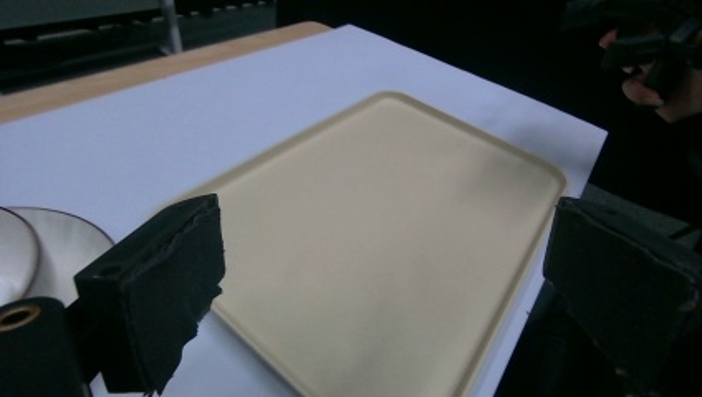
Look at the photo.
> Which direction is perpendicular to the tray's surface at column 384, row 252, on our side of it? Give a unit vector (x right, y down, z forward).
[0.15, -0.72, -0.68]
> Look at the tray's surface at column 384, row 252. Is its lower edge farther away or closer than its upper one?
Closer
